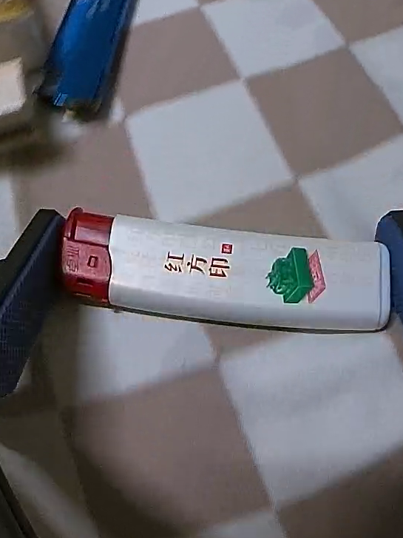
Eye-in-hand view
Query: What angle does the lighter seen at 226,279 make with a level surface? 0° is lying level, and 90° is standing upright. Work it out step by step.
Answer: Ends: left 60,248; right 395,294
Axis, right to left (right, down, forward): [-0.98, -0.15, 0.10]
Up: [-0.06, -0.27, -0.96]
Result: 0°
